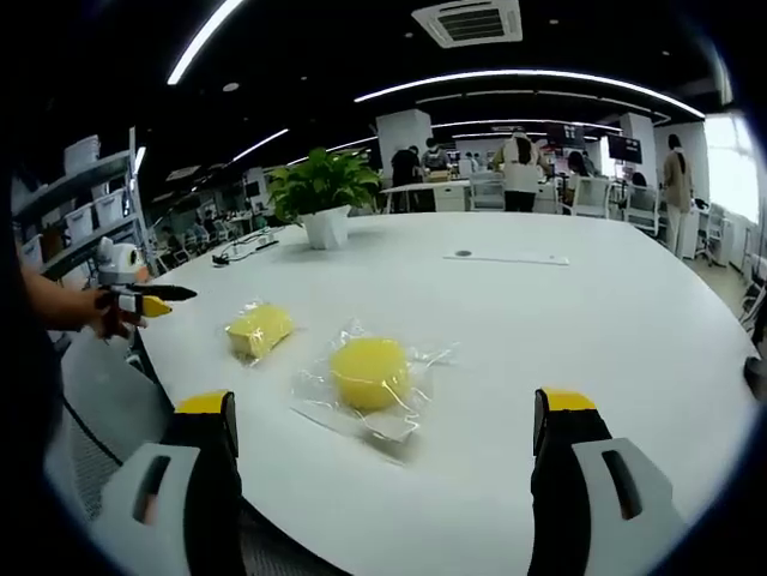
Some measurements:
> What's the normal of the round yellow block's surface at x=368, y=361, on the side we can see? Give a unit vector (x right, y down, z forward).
(-0.23, -0.84, -0.48)
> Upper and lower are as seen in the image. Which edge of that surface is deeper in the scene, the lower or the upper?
Upper.
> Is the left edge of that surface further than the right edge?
Yes.
